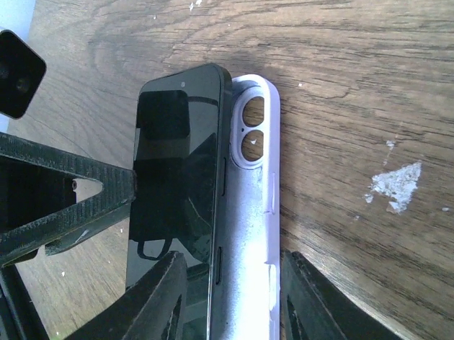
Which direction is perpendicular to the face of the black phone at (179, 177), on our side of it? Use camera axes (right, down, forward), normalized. [-0.63, -0.05, -0.78]
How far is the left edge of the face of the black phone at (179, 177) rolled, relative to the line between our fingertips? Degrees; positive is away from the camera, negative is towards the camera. 38
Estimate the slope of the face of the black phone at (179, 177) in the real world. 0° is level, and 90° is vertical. 2°
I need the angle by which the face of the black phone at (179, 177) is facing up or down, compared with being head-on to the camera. 3° up
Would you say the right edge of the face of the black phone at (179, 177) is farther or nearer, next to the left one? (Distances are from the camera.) nearer
